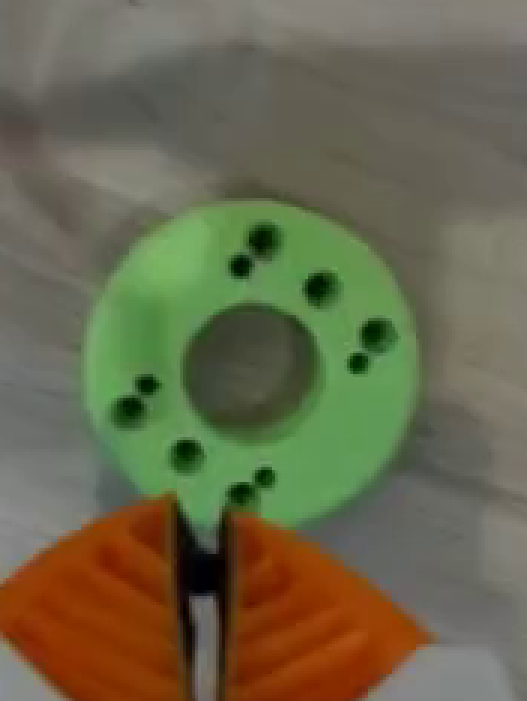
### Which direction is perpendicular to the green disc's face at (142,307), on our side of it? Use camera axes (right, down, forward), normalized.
[0.08, 0.19, -0.98]

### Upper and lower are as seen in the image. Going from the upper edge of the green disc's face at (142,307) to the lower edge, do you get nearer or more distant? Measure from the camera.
More distant

